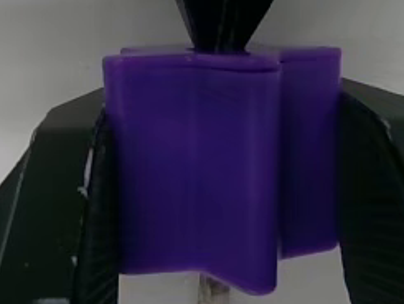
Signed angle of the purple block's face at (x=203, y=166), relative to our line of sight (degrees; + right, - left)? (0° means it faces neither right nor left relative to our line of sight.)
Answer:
-7
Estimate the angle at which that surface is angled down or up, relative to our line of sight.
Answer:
down by 16 deg
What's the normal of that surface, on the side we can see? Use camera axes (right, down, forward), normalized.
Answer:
(-0.13, 0.25, -0.96)
